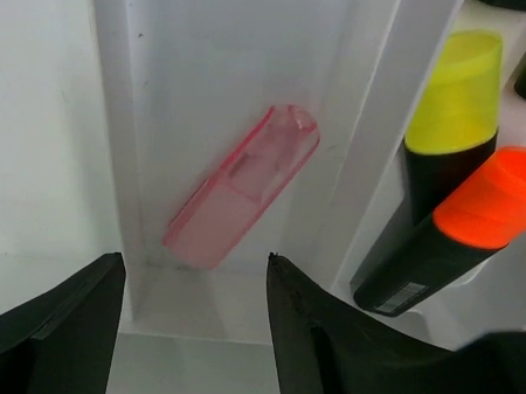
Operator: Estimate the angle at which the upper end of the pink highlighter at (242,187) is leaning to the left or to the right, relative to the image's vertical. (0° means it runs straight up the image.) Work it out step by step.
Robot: Ends: upper (305,111); lower (180,260)
Result: to the right by 40 degrees
